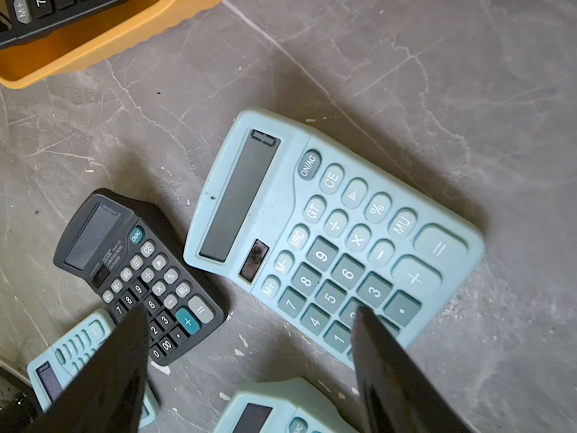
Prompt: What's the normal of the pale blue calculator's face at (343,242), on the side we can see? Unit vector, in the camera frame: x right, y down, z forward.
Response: (-0.29, 0.44, -0.85)

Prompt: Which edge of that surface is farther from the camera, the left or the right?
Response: left

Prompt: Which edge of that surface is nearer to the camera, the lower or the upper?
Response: upper

